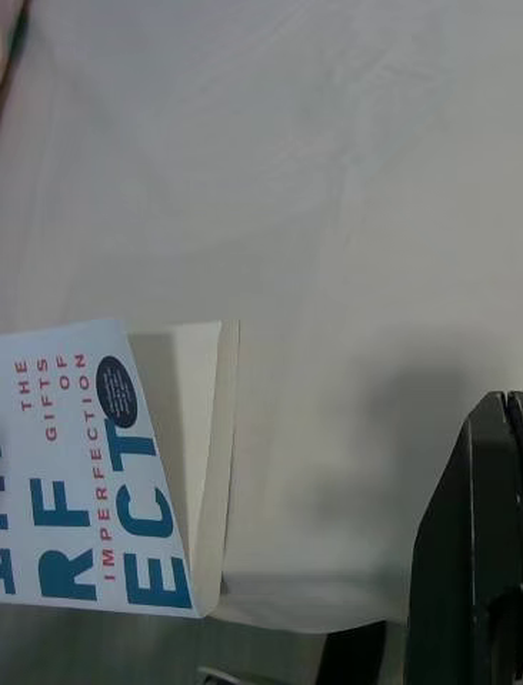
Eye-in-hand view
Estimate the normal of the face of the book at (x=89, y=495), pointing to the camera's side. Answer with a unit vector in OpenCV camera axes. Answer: x=-0.63, y=0.08, z=-0.78
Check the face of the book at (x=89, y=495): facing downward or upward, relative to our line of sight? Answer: Down.
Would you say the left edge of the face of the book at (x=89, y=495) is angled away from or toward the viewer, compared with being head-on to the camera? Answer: Away.
